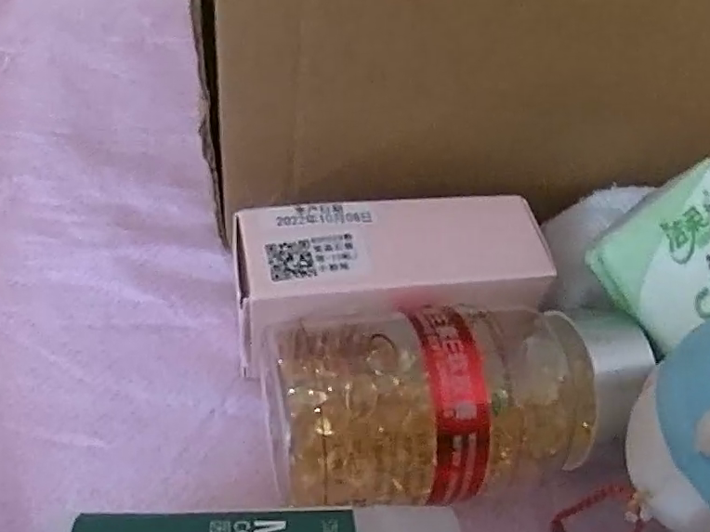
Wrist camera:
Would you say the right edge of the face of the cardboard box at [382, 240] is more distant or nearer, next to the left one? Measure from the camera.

More distant.

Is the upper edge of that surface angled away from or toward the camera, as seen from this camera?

Away.

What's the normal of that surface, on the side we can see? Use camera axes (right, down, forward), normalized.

x=0.13, y=-0.61, z=-0.78

